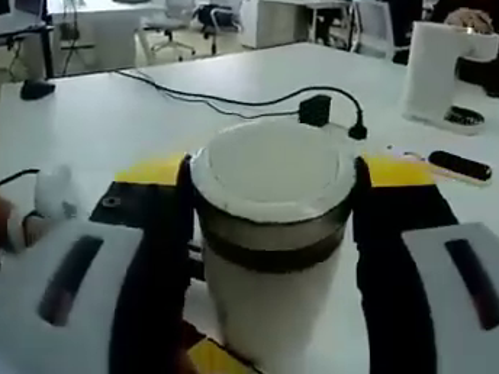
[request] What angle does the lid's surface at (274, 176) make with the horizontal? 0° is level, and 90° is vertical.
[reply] 15 degrees.
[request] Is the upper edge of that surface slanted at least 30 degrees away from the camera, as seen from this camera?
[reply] Yes.
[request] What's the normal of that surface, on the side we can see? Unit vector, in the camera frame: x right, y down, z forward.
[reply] [-0.03, -0.59, -0.81]
